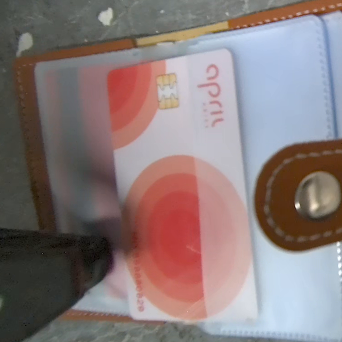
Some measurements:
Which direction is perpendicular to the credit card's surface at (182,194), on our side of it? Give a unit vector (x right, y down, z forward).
(-0.77, 0.16, -0.62)
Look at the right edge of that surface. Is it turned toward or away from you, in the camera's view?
toward me
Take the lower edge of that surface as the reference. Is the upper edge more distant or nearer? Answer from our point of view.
nearer
